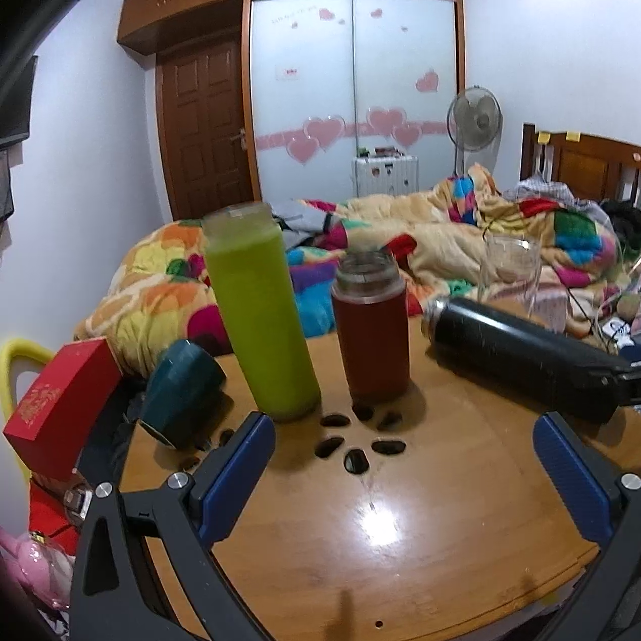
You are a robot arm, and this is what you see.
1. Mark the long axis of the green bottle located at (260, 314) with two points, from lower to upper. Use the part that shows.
(297, 419) and (236, 206)
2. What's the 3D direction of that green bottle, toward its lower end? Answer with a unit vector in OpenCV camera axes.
[0.18, 0.86, 0.48]
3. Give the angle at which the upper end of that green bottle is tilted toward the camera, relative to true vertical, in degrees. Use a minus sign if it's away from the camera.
-2
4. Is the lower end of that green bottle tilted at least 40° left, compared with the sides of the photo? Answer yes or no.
no
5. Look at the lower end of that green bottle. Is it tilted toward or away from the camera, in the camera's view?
away from the camera
